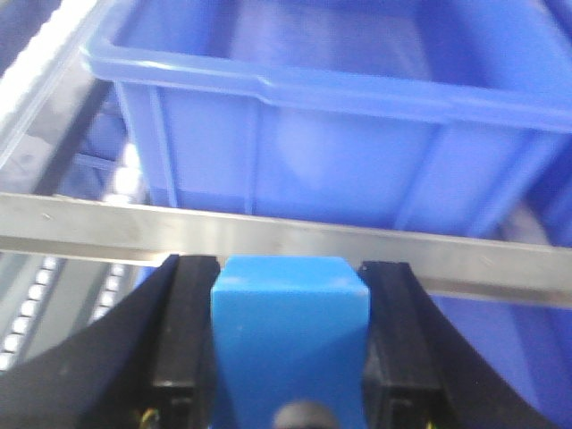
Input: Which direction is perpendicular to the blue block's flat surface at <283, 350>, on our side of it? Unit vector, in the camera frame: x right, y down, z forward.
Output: [0.05, 0.28, -0.96]
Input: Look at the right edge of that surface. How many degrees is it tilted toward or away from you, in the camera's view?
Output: 3 degrees away from me
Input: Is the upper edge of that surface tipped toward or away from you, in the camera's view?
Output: toward me
